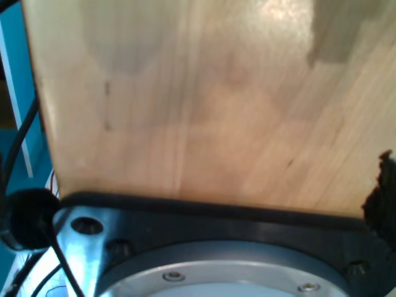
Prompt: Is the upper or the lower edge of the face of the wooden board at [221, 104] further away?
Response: The lower edge.

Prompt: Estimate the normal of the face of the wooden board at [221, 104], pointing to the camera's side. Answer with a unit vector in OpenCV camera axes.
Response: [-0.01, 0.67, -0.75]

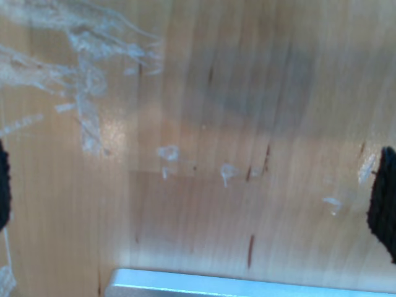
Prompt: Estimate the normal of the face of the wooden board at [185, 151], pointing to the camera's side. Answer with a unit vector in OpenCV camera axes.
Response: [-0.09, 0.48, -0.87]

